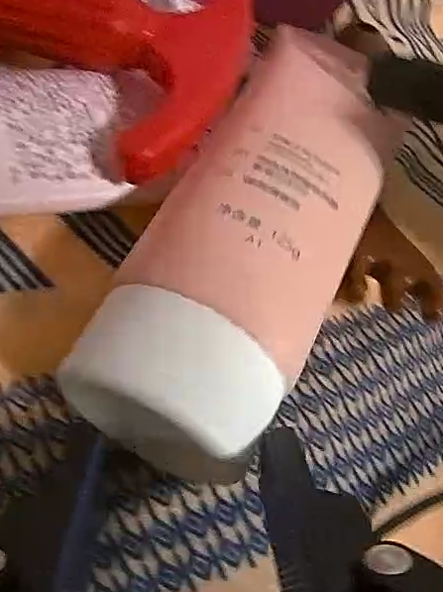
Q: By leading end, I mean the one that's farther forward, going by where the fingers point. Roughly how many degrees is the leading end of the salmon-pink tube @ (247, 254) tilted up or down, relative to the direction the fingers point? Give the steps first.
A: Ends: upper (350, 50); lower (140, 458)
Axis, lower to upper (right, down, forward): [0.38, -0.73, 0.57]
Fingers: [-0.07, -0.27, 0.96]
Result: 38 deg up
